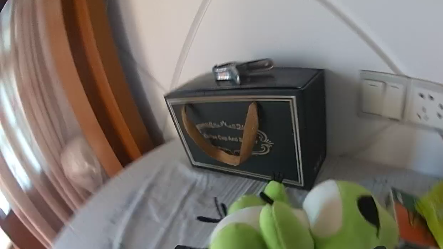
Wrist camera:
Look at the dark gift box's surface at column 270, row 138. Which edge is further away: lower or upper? lower
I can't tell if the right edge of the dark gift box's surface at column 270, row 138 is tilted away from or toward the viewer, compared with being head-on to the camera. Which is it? toward
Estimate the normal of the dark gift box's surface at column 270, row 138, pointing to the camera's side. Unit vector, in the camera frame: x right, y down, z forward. x=-0.56, y=0.49, z=-0.67
